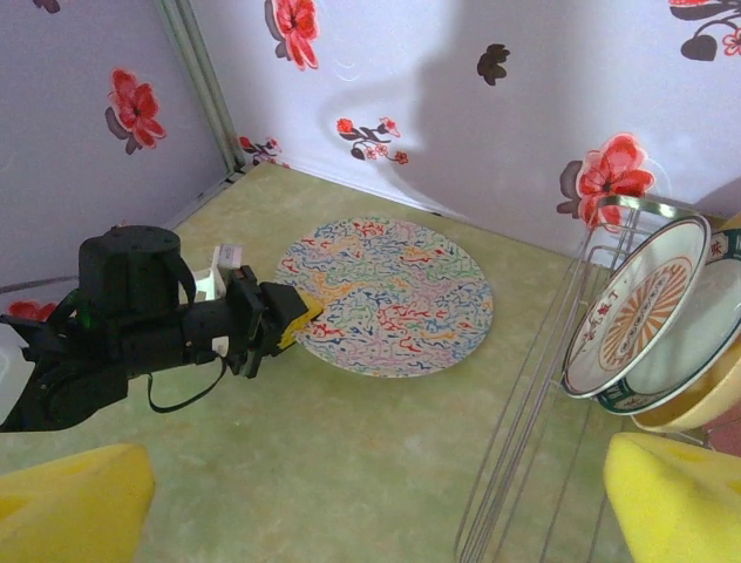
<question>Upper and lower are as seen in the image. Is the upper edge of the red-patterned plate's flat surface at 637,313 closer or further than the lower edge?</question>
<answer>Further</answer>
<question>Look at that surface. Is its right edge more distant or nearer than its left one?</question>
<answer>Nearer</answer>
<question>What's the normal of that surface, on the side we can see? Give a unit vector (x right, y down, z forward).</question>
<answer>x=-0.84, y=-0.52, z=0.13</answer>
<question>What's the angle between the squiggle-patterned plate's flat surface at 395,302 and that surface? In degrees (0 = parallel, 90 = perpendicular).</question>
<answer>78 deg</answer>
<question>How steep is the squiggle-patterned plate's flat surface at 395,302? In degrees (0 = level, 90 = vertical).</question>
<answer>11 deg</answer>
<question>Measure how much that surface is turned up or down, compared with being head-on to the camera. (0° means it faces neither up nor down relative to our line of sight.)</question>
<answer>42 deg up</answer>
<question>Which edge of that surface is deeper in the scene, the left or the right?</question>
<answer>Right</answer>
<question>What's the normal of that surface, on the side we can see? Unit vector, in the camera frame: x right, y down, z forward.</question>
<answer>x=0.08, y=-0.70, z=-0.71</answer>
